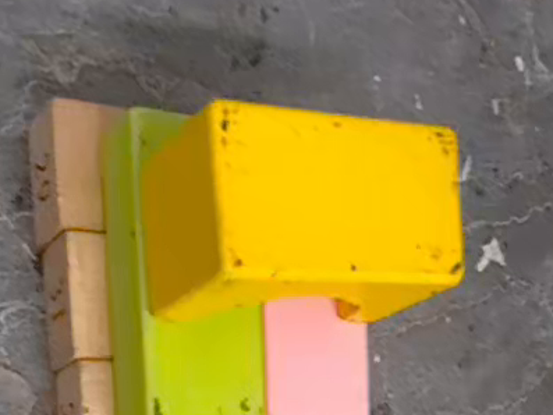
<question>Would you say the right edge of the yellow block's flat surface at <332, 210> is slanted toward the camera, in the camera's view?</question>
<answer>No.</answer>
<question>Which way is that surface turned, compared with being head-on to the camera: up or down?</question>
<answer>Up.</answer>
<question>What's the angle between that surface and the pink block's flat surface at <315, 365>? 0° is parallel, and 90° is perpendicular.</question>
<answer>1 degree.</answer>
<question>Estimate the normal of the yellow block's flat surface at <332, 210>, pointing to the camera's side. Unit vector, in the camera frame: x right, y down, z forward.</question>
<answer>x=0.57, y=-0.32, z=-0.76</answer>
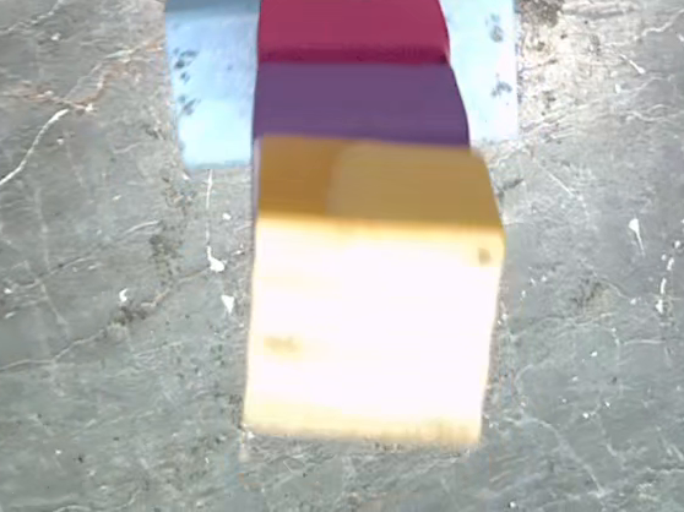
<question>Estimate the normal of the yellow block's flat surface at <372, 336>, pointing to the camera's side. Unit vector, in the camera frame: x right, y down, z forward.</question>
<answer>x=0.05, y=0.66, z=-0.75</answer>
